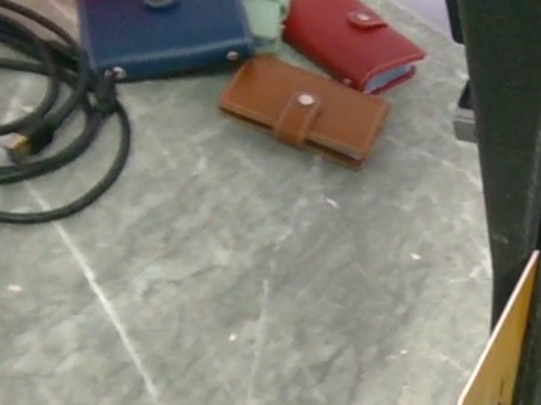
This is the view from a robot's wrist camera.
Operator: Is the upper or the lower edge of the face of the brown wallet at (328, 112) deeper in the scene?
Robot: the upper edge
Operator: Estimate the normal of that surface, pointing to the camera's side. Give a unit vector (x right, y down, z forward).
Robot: [0.06, -0.68, -0.74]
